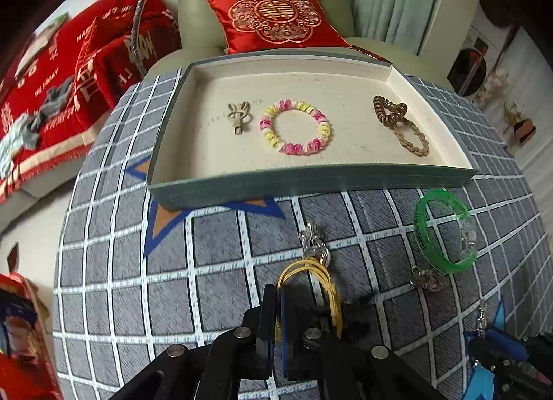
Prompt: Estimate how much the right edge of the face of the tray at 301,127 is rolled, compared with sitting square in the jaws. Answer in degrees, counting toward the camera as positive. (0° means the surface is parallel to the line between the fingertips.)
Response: 0

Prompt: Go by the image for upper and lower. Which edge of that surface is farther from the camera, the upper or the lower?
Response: The upper edge.

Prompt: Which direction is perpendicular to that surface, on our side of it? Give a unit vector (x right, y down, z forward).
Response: [0.01, -0.52, -0.86]

